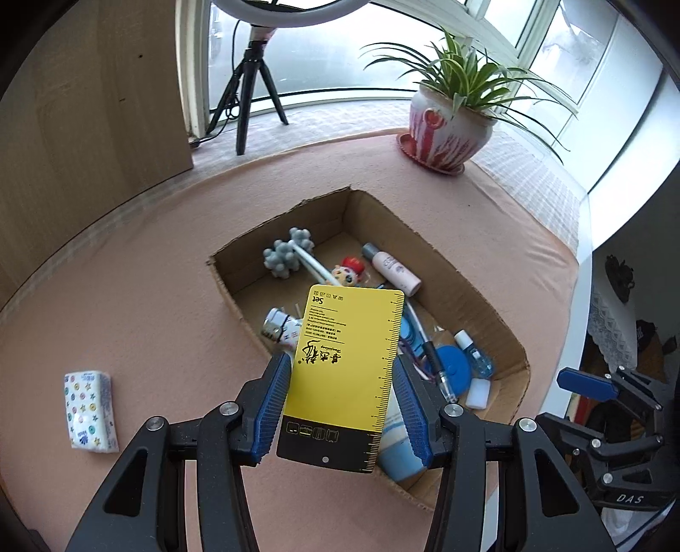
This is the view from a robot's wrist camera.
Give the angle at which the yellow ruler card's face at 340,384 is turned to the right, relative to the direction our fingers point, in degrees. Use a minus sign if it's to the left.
3
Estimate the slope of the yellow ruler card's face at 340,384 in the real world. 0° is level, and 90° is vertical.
15°
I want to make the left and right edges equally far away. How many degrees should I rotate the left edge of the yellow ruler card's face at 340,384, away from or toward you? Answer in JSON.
{"turn": "away", "degrees": 3}
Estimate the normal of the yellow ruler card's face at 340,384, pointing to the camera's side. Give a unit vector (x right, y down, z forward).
[0.05, -0.35, -0.94]
